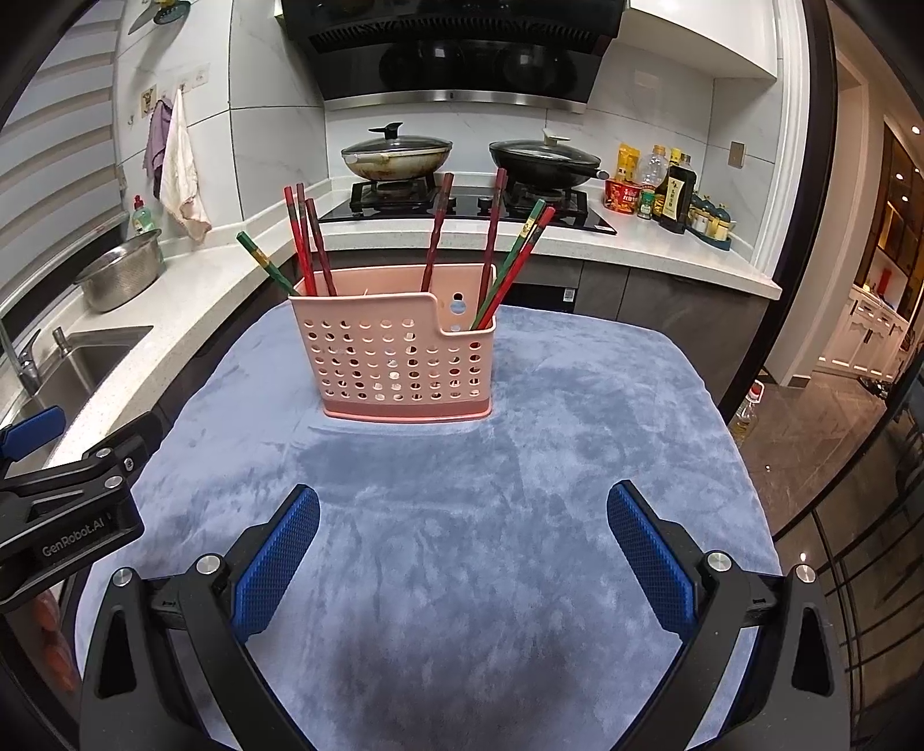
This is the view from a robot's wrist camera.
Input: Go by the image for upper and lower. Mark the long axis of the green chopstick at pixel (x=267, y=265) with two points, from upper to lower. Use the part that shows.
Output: (x=238, y=233) and (x=298, y=298)
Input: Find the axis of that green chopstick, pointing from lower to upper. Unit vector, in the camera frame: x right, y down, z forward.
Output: (-0.34, -0.52, -0.78)
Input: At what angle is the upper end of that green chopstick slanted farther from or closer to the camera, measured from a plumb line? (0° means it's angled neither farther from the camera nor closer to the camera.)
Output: closer to the camera by 3°
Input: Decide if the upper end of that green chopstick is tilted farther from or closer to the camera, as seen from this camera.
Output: closer to the camera
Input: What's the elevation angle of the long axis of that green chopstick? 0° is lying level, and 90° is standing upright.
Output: 65°
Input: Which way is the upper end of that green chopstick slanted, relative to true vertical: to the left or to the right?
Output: to the left
